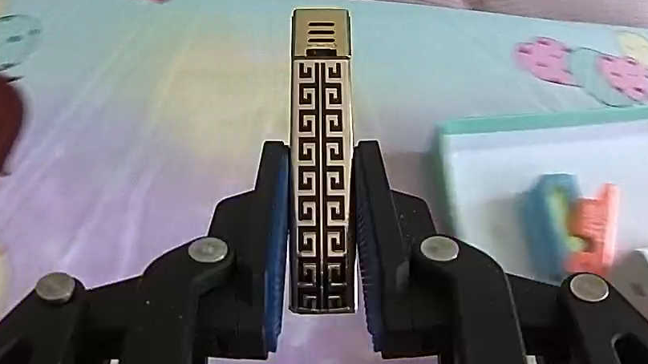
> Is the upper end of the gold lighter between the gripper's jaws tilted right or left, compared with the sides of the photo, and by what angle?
0 degrees.
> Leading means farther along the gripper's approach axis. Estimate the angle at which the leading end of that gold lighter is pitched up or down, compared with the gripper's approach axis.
43 degrees up.
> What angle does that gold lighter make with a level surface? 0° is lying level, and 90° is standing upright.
18 degrees.
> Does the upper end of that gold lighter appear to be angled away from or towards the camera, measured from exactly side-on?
Away.
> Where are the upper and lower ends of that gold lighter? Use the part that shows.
column 322, row 8 and column 323, row 313
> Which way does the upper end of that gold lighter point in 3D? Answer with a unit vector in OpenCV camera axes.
x=-0.01, y=-0.97, z=0.25
